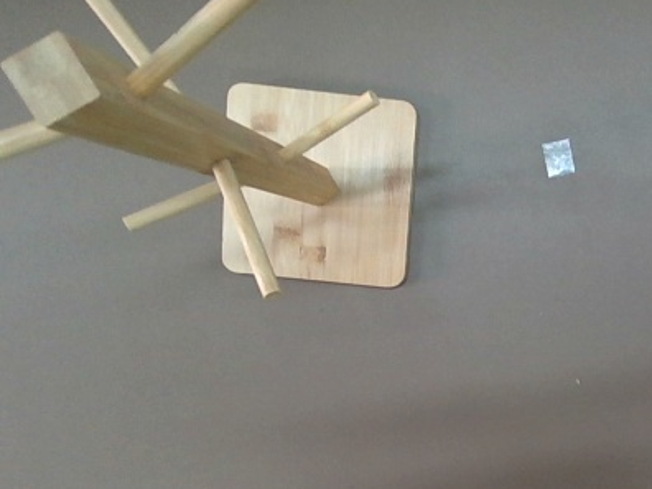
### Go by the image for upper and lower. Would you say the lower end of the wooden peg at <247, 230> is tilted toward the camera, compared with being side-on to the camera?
yes

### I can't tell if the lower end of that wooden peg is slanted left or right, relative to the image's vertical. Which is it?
right

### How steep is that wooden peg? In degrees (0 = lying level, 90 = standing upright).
18 degrees

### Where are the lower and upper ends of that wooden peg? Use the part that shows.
<273, 295> and <220, 161>

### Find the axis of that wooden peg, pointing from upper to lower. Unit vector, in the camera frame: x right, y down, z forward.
x=0.33, y=0.84, z=-0.43

